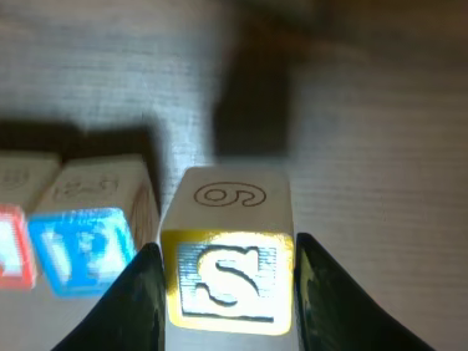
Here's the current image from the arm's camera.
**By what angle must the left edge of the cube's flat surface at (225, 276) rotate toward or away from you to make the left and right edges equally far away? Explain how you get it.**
Normal (right, down, forward): x=-0.07, y=0.37, z=-0.93
Result: turn it toward me by 7 degrees

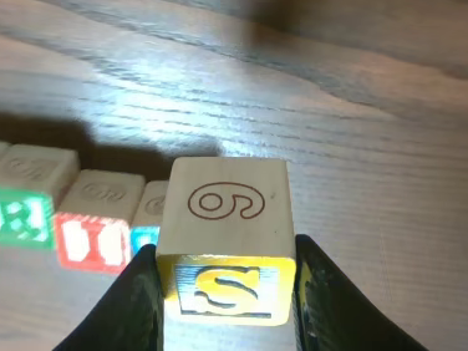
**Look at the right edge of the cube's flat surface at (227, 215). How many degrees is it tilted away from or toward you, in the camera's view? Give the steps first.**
Normal (right, down, forward): x=0.00, y=-0.73, z=-0.68
Result: toward me by 1 degree

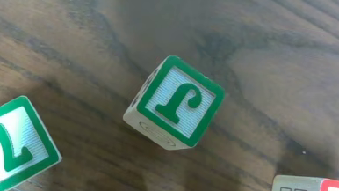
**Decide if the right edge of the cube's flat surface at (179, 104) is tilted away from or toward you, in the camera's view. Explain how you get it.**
Normal (right, down, forward): x=0.31, y=-0.24, z=-0.92
Result: away from me

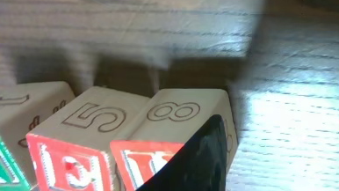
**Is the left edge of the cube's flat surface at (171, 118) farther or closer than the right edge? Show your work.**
Normal (right, down, forward): x=-0.25, y=-0.83, z=-0.50
Result: farther

